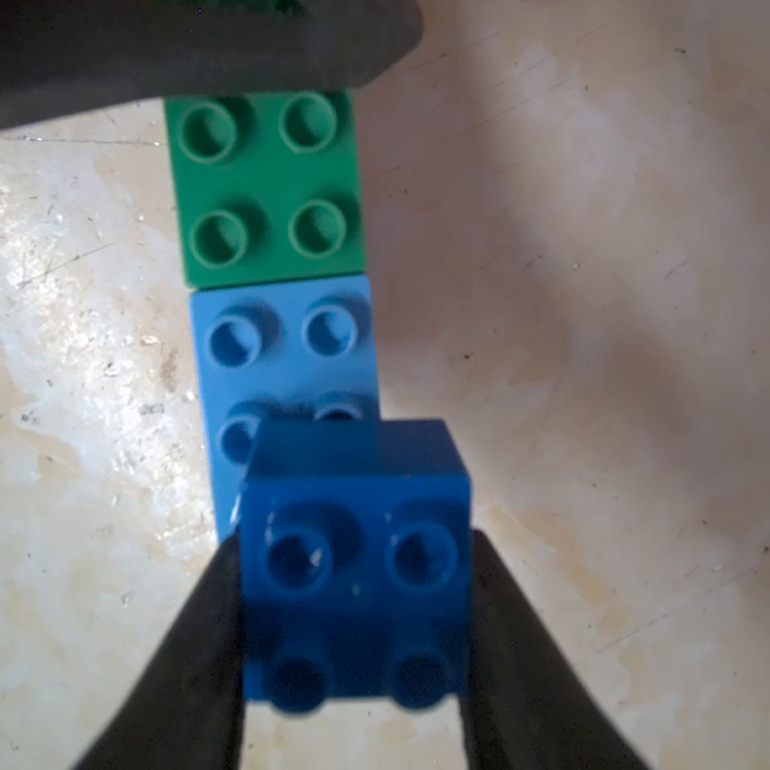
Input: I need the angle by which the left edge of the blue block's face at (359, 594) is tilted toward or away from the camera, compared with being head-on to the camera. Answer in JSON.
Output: {"direction": "toward", "degrees": 2}
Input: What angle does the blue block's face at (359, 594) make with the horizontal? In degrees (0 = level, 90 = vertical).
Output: 3°.
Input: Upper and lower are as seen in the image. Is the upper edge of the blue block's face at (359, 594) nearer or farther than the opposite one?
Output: Nearer.
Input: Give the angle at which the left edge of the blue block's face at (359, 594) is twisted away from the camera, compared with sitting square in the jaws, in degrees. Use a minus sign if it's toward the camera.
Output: -1
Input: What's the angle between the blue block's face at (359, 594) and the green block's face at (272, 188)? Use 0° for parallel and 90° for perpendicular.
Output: 6°.
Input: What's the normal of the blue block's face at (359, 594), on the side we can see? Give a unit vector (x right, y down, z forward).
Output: (0.08, 0.22, -0.97)
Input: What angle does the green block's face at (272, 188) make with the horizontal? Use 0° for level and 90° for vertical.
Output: 2°.
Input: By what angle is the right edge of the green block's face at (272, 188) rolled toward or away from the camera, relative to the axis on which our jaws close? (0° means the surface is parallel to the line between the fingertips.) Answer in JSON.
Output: {"direction": "away", "degrees": 2}
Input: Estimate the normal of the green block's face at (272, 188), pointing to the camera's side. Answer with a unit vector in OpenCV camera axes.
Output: (0.09, 0.31, -0.95)
